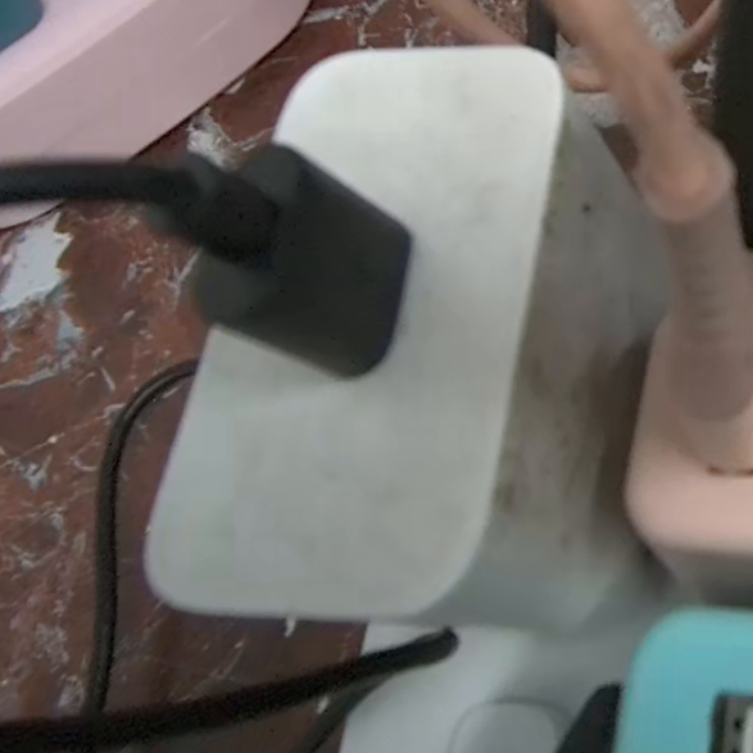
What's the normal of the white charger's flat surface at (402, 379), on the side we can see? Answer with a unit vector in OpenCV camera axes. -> [-0.50, -0.29, -0.82]
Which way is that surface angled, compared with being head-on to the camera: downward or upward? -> Up.
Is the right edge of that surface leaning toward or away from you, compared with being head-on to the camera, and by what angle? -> Toward by 30°.
